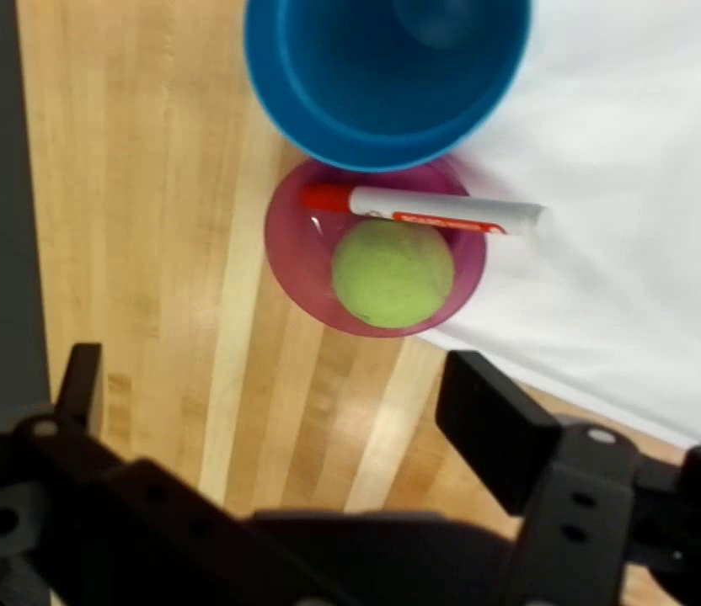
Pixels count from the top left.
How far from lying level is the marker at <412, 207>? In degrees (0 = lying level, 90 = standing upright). 24 deg
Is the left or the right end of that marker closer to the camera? The right end
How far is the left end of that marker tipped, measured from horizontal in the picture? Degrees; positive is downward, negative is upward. -7
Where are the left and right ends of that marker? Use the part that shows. <299, 193> and <540, 223>
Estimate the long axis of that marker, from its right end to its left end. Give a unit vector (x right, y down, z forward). [-0.79, -0.23, 0.57]
